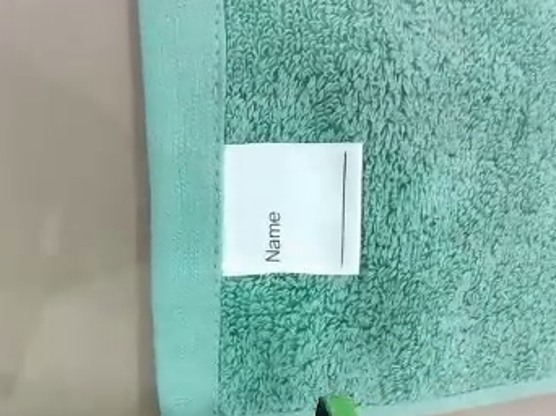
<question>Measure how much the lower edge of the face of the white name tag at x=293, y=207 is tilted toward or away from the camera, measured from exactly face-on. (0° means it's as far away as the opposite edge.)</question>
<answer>18 degrees away.</answer>
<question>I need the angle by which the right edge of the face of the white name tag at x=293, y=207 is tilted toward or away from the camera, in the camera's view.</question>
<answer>16 degrees away.</answer>
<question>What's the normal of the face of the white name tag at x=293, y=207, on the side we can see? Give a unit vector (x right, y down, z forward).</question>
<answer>x=0.23, y=0.30, z=-0.93</answer>
